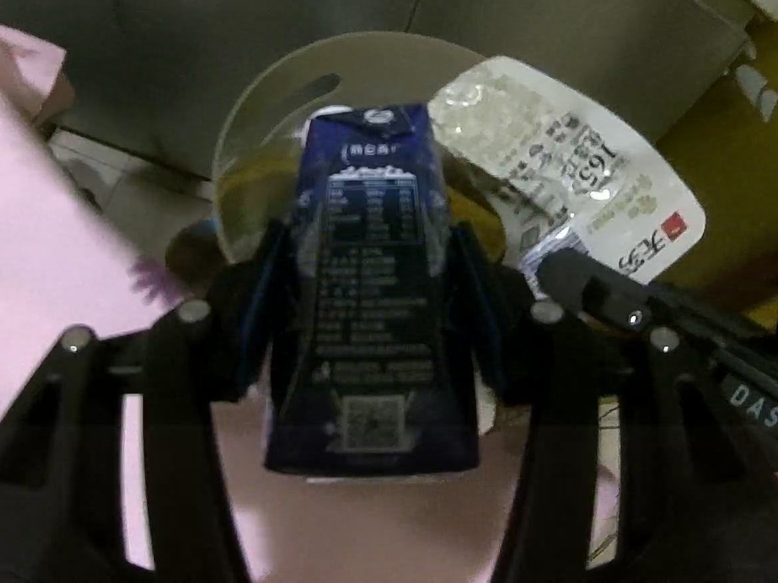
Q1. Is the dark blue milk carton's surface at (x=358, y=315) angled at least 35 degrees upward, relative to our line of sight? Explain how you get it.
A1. Normal (right, down, forward): [0.01, -0.40, -0.92]
Result: No

